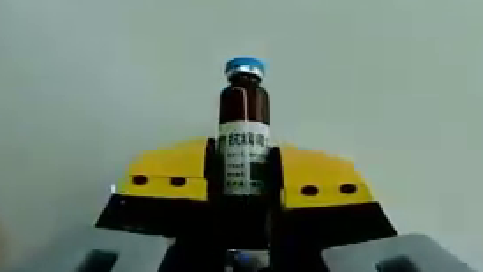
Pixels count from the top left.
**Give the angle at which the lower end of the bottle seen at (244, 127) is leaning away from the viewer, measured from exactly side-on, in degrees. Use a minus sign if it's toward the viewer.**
-28

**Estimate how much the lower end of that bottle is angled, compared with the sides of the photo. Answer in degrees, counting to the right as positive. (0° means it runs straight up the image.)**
0

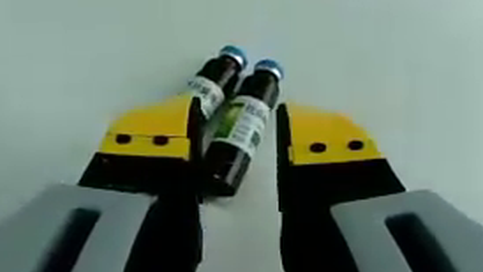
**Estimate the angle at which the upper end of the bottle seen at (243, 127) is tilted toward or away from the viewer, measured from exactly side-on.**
away from the viewer by 29°

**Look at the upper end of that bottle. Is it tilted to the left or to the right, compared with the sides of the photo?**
to the right

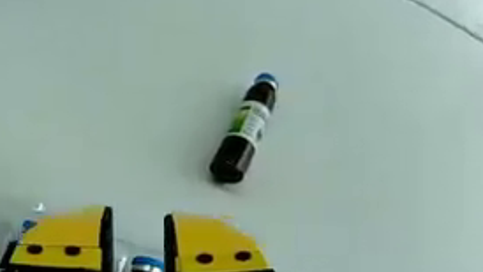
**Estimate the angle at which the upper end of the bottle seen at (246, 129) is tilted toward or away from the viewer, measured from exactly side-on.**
away from the viewer by 37°

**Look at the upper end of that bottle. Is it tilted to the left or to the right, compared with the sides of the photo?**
to the right

